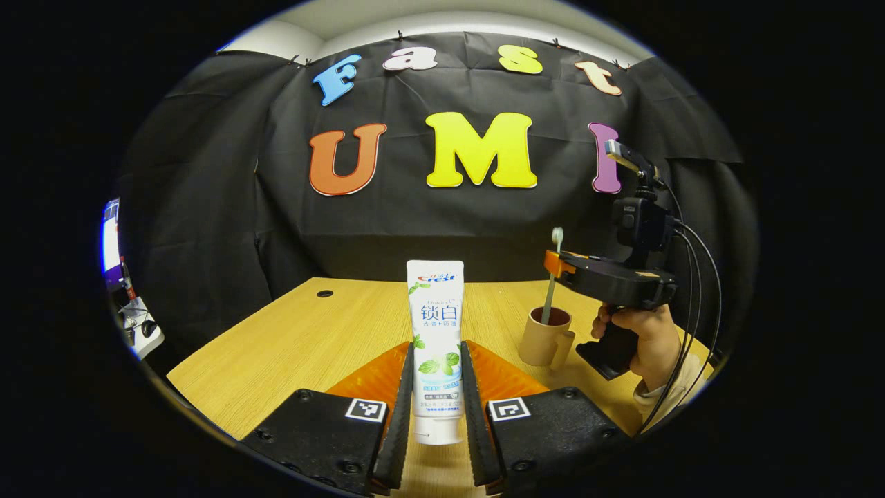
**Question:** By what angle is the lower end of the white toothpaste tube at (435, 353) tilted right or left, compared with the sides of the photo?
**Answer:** right by 1°

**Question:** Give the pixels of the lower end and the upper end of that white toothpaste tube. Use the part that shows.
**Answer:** (438, 444) and (434, 260)

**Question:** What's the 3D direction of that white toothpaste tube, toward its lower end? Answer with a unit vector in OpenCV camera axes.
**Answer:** [0.02, 0.89, -0.45]

